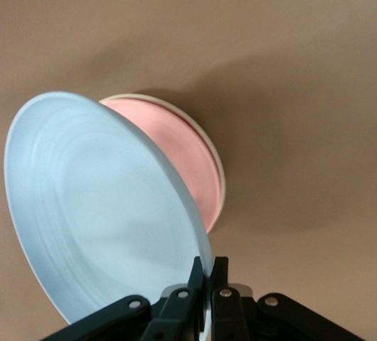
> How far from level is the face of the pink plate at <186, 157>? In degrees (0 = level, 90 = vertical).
3°
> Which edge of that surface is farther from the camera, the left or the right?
Left
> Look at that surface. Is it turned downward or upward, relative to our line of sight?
Down
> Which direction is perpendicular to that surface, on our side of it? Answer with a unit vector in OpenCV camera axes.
[-0.38, 0.36, -0.85]
